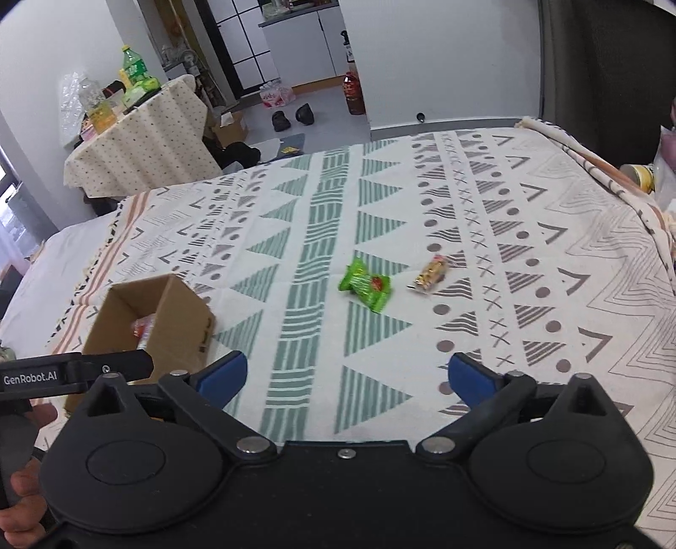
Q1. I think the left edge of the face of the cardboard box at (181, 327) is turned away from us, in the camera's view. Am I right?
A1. No.

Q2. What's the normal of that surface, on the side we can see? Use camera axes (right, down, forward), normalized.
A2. x=0.93, y=-0.17, z=-0.32

